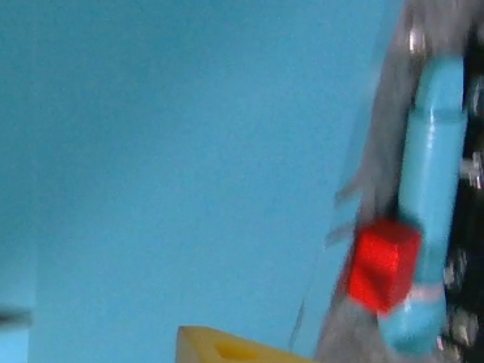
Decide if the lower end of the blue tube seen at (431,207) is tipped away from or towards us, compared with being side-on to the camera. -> away
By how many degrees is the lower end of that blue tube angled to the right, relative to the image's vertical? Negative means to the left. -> -3
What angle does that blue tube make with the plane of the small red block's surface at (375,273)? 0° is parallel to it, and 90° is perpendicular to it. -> 2°
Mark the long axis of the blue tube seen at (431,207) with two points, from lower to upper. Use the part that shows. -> (423,360) and (439,58)
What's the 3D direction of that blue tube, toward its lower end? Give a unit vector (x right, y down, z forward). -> (0.06, 0.92, 0.39)
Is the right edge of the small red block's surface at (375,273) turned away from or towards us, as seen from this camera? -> towards
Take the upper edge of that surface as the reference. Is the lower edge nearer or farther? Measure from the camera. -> farther
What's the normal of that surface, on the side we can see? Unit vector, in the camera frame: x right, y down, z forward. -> (-0.62, 0.31, -0.72)
